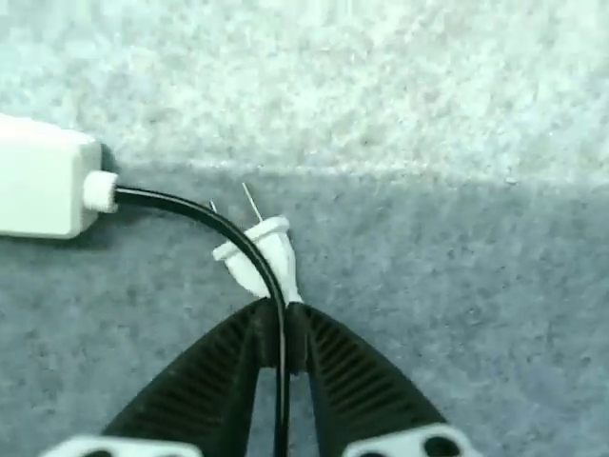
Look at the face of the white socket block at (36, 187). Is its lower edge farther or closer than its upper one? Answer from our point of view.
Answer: Farther.
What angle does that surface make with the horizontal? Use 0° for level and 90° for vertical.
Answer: 1 deg.
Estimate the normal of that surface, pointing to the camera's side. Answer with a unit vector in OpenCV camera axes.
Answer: [0.11, 0.22, -0.97]
